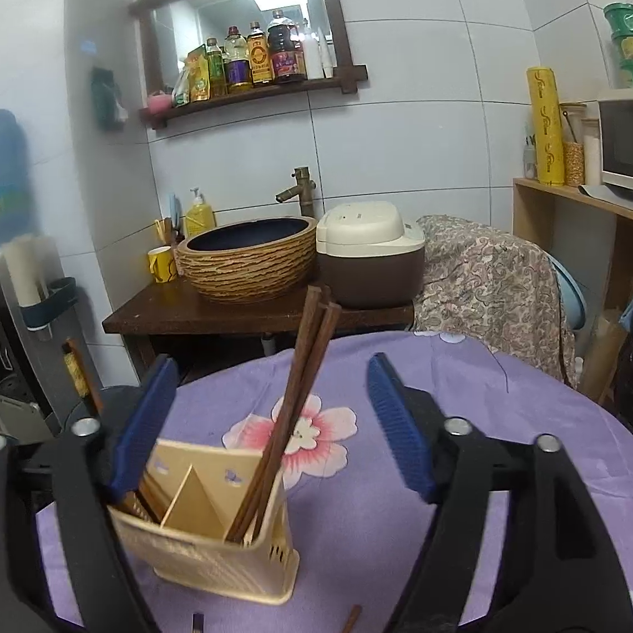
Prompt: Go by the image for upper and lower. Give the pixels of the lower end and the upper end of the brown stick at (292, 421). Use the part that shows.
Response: (245, 535) and (333, 302)

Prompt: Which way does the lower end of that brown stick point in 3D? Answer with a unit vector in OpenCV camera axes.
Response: x=-0.30, y=0.95, z=0.10

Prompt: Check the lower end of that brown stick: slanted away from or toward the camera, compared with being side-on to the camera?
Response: Away.

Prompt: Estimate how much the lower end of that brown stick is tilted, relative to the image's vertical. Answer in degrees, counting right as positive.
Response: -21

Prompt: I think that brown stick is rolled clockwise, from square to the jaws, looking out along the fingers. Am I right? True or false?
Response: True.

